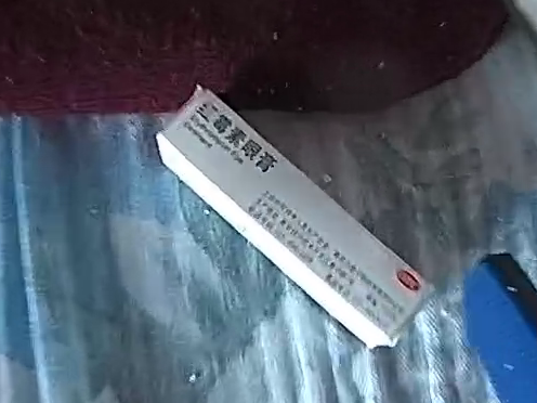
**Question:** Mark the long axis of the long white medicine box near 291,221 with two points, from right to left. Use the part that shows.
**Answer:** 411,325 and 172,115

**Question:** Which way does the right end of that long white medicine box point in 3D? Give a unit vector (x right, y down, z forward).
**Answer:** x=0.75, y=0.66, z=-0.01

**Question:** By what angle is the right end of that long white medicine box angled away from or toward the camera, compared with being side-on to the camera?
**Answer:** 3 degrees away from the camera

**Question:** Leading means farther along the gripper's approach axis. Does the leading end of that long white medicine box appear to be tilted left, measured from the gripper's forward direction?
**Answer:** Yes

